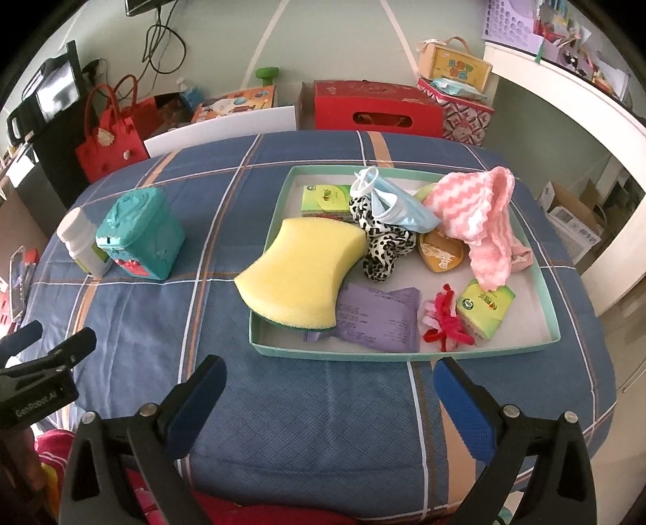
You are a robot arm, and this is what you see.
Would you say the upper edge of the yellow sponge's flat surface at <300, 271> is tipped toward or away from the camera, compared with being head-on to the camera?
away from the camera
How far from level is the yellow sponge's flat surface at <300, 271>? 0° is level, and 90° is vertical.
2°
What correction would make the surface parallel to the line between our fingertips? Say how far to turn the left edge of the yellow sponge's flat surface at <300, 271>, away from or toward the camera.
turn it toward the camera by 1°
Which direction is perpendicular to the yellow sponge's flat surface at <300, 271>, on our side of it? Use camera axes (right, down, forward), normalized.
[-0.03, -0.61, -0.79]
